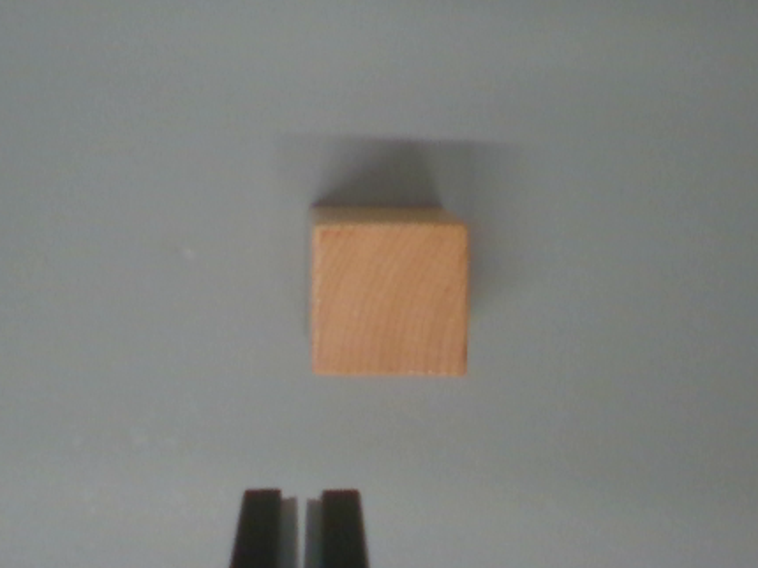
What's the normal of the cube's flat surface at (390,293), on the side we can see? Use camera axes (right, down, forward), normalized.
[0.09, 0.18, -0.98]
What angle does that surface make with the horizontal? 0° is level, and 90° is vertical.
1°
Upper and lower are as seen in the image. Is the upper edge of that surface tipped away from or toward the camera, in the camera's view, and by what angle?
11° toward
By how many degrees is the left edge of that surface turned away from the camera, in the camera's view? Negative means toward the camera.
-6
